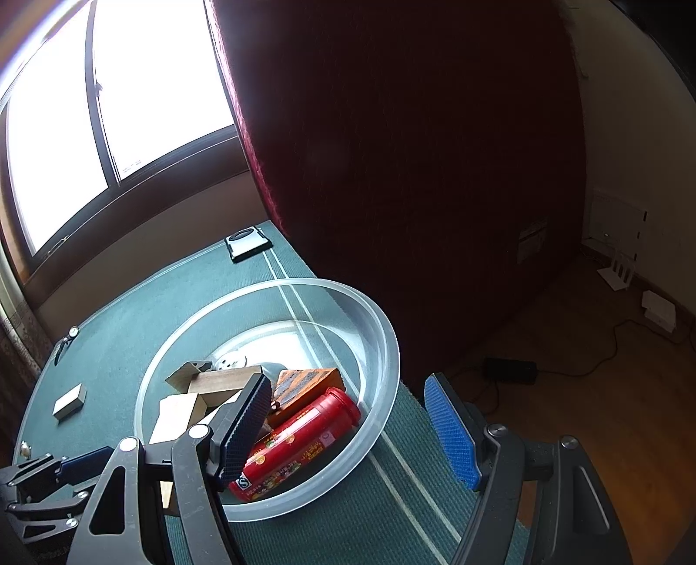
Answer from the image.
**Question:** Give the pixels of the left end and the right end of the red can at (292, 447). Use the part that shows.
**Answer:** (232, 492) and (350, 398)

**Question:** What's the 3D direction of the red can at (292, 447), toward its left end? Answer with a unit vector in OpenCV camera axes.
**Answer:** [-0.72, 0.51, -0.47]

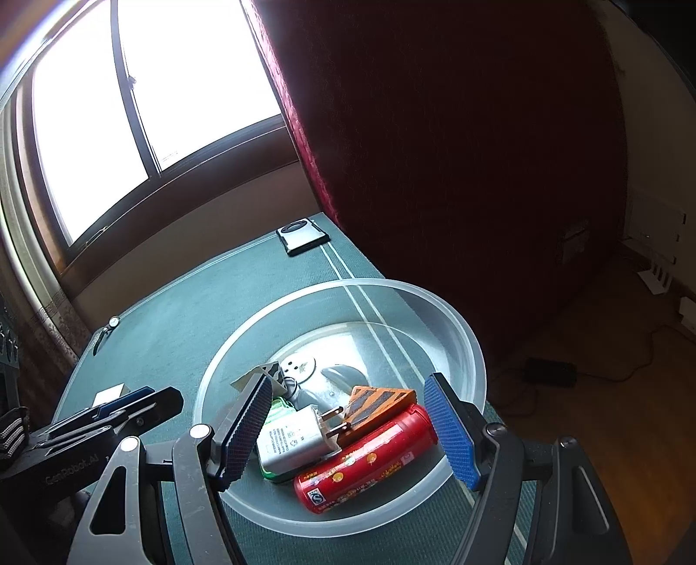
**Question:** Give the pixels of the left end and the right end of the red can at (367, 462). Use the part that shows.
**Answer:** (299, 499) and (431, 417)

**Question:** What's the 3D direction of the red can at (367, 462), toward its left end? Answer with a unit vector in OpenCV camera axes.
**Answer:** [-0.84, 0.45, -0.30]

